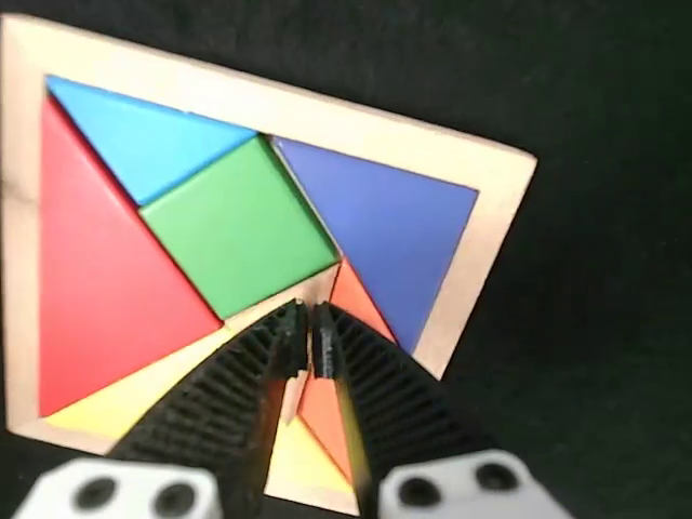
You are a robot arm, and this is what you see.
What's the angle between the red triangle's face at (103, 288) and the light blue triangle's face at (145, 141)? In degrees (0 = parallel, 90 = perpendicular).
1°
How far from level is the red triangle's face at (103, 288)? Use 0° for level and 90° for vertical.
1°
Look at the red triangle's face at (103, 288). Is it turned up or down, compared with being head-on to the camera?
down
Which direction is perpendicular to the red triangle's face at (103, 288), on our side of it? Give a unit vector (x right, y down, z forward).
(-0.05, 0.39, -0.92)
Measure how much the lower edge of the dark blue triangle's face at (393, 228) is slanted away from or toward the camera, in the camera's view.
away from the camera by 21°
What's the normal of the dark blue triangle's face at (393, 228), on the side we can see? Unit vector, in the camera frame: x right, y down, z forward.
(-0.04, 0.41, -0.91)
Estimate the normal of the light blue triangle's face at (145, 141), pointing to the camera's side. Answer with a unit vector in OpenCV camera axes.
(-0.05, 0.38, -0.92)
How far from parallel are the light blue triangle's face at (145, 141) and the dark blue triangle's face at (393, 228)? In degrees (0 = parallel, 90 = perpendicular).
2°
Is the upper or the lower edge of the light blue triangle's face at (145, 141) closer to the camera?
the upper edge
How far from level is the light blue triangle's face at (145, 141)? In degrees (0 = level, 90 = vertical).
0°
